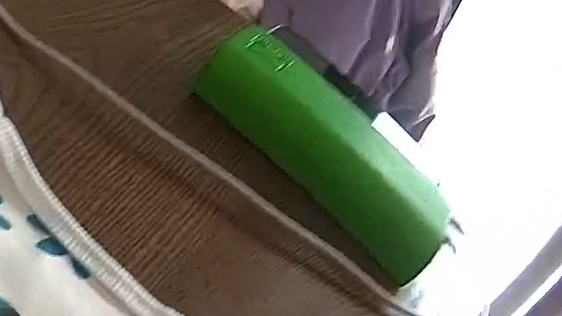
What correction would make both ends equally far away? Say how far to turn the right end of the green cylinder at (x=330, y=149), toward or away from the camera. turn it 2 deg away from the camera
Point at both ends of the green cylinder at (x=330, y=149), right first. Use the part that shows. (x=435, y=256) and (x=214, y=50)
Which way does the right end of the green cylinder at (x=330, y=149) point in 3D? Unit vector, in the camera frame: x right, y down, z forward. x=0.76, y=0.64, z=-0.09
